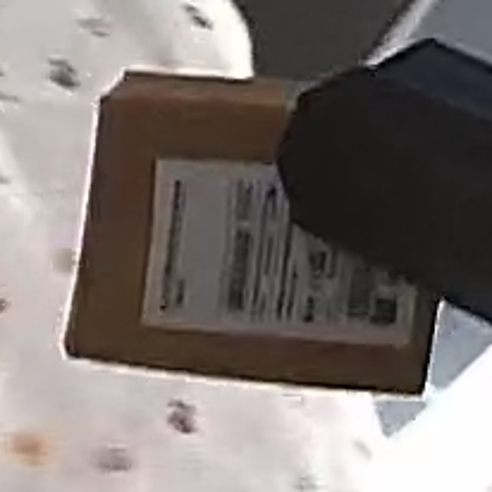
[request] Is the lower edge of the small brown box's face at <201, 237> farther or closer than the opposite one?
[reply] Farther.
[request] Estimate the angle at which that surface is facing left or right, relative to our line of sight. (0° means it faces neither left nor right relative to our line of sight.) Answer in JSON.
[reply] {"direction": "left", "degrees": 8}
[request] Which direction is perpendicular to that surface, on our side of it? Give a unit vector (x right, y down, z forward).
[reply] x=-0.10, y=0.33, z=-0.94
